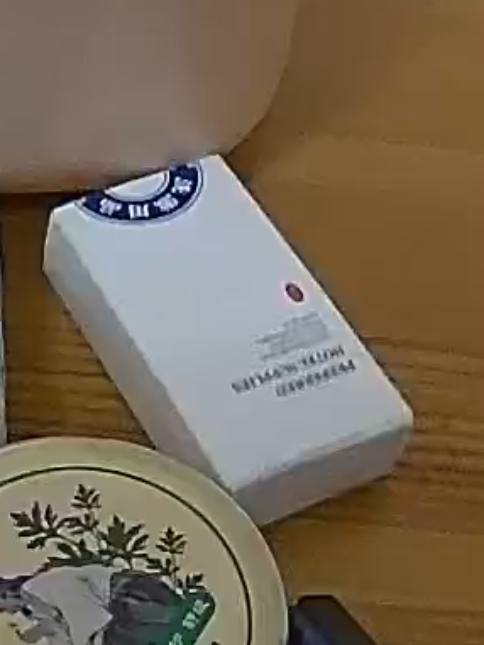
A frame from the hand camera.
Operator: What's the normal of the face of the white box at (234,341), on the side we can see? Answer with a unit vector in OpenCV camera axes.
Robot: [0.12, -0.65, -0.76]
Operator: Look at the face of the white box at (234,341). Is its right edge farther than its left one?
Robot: Yes
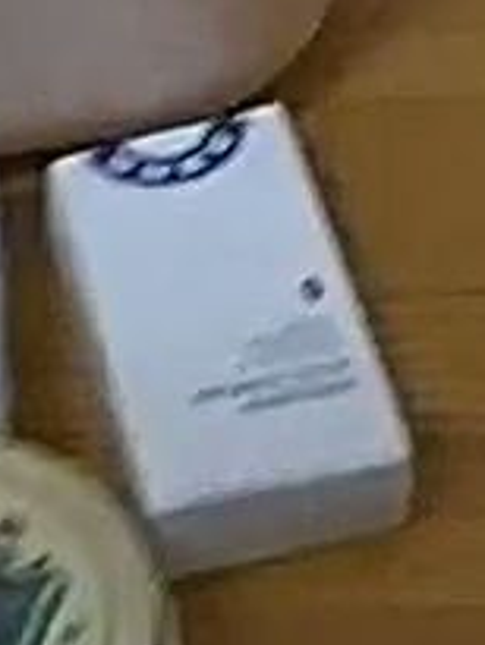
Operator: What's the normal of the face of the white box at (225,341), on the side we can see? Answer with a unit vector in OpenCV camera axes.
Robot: [-0.06, -0.65, -0.76]
